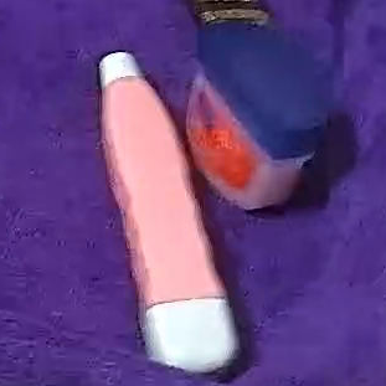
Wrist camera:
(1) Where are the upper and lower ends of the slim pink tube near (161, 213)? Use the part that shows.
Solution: (114, 53) and (200, 375)
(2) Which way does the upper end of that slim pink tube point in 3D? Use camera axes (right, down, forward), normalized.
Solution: x=-0.23, y=-0.77, z=0.59
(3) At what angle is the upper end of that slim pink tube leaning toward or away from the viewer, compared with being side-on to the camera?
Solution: away from the viewer by 37°
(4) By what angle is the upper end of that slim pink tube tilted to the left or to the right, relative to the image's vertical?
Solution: to the left by 15°
